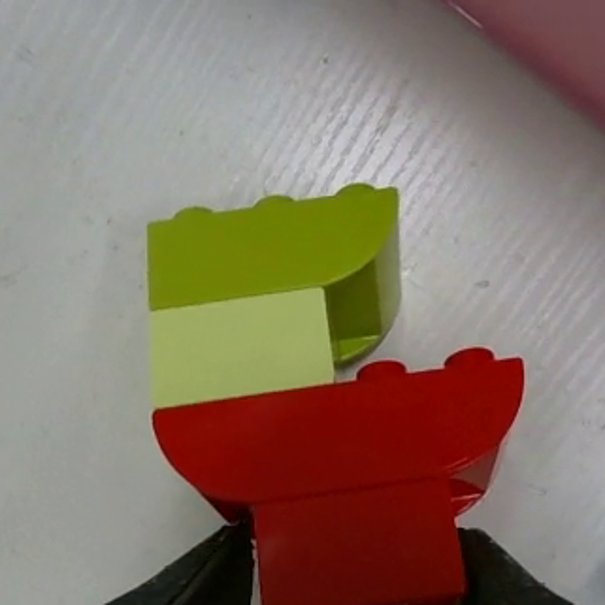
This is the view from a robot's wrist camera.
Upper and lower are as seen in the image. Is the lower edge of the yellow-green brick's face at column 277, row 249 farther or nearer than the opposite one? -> Nearer.
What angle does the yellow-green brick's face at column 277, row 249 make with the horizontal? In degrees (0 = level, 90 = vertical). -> 26 degrees.
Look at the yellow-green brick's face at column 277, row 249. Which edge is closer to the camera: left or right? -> Right.
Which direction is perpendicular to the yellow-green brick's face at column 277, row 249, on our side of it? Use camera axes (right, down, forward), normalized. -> (-0.15, -0.46, -0.87)
